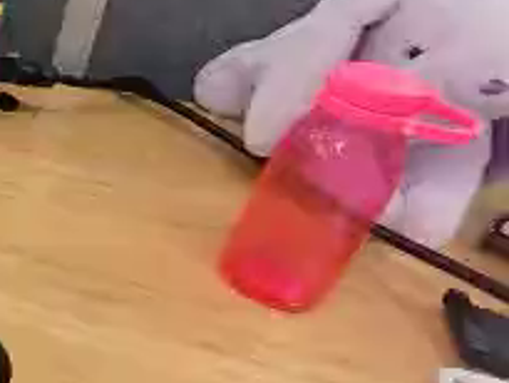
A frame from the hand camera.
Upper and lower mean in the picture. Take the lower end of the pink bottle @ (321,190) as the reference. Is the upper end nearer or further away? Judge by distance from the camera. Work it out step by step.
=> Ends: upper (391,67); lower (255,302)
Axis, lower to upper (right, down, forward): [0.36, -0.84, -0.41]
Result: nearer
